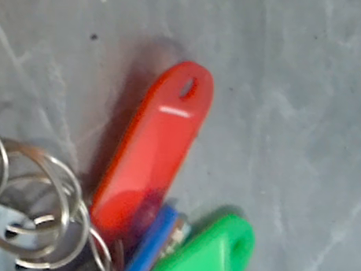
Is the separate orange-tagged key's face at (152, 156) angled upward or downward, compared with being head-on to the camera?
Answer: downward
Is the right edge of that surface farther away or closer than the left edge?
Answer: farther away
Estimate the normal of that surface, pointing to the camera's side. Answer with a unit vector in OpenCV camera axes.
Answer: (0.67, 0.46, -0.58)
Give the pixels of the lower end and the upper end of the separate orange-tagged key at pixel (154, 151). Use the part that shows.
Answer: (108, 240) and (199, 65)
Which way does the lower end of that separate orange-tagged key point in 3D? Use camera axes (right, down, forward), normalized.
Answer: (-0.50, 0.86, 0.11)
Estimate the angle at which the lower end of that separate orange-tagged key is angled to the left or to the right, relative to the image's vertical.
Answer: to the left by 27 degrees
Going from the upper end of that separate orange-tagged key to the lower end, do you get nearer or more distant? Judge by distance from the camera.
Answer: more distant
